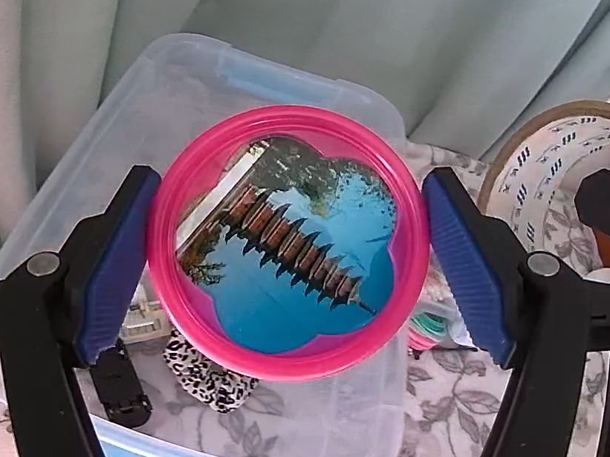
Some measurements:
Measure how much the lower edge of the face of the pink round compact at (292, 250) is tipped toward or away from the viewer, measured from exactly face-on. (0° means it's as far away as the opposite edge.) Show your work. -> Normal (right, down, forward): x=0.09, y=-0.07, z=-0.99
Result: 1° toward the viewer
